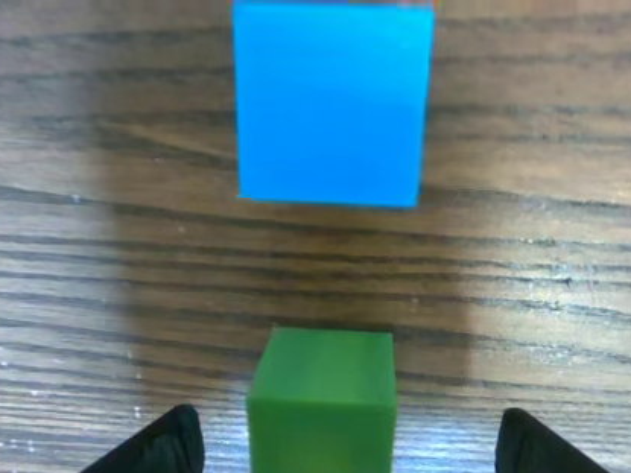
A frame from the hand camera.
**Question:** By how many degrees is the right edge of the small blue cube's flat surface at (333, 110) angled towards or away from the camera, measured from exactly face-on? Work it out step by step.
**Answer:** Normal (right, down, forward): [-0.13, 0.25, -0.96]
Result: Towards by 6 degrees

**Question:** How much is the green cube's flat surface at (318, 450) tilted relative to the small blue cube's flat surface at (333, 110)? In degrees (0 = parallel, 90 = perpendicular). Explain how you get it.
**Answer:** Normal (right, down, forward): [-0.13, 0.18, -0.98]
Other normal: [-0.13, 0.25, -0.96]
Result: 4 degrees

